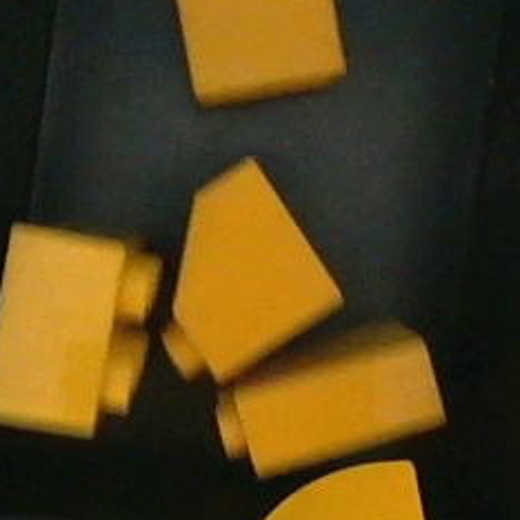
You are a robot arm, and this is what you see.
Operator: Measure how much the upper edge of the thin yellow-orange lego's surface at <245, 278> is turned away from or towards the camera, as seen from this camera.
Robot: Towards the camera by 3 degrees
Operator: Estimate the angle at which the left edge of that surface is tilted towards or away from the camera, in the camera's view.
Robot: Towards the camera by 1 degree
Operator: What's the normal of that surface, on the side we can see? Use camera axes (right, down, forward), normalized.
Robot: (0.04, 0.03, -1.00)
